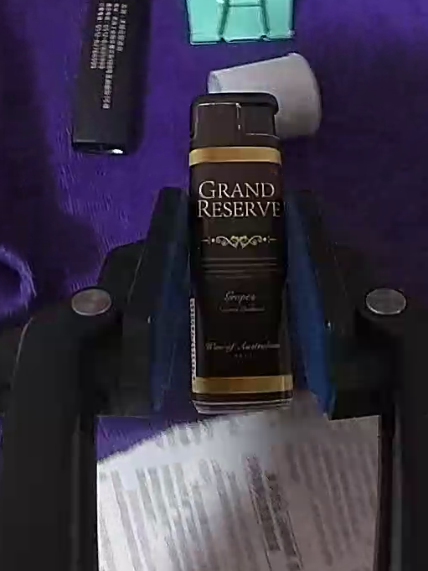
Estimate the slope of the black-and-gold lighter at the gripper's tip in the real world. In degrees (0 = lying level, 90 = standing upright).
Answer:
4 degrees.
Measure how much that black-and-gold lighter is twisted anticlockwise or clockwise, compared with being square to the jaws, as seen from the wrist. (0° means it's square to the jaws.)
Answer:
1 degree anticlockwise.
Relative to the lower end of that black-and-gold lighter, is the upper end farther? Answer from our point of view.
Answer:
Yes.
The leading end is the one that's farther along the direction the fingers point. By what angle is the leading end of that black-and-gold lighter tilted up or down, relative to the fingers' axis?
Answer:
46 degrees up.
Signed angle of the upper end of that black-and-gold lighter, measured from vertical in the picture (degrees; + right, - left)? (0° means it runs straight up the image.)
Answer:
-1
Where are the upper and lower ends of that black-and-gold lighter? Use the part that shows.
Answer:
234,87 and 239,412
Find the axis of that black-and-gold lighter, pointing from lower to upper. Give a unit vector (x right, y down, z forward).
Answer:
(0.00, -1.00, 0.08)
